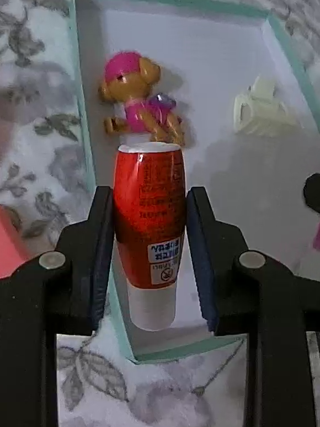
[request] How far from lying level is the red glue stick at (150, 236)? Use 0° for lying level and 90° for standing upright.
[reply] 36 degrees.
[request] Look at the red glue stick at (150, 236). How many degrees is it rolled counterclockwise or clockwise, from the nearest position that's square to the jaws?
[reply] 1 degree counterclockwise.
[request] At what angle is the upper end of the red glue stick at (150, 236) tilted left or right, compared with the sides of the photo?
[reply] 0 degrees.
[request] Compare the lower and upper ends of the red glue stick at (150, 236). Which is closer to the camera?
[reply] The upper end.
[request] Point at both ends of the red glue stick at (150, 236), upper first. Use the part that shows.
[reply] (150, 142) and (150, 330)
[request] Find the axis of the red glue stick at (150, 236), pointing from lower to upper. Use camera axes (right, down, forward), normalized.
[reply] [0.00, -0.91, -0.40]
